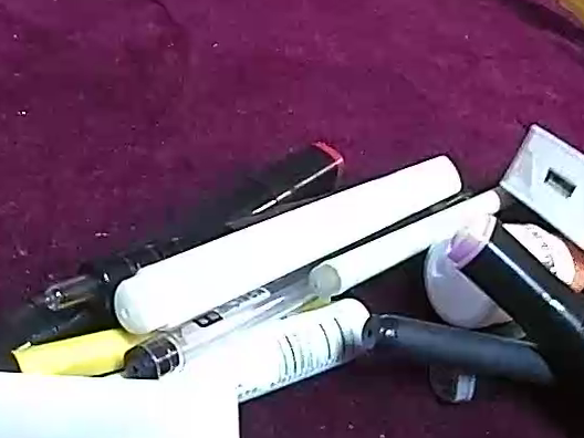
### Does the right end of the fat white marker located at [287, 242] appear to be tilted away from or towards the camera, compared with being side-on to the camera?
away

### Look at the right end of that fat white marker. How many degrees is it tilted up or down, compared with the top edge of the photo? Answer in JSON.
{"direction": "up", "degrees": 24}

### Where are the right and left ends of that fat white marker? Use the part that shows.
[456, 169] and [117, 317]

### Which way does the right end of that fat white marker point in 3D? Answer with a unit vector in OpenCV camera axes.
(0.65, -0.26, 0.71)

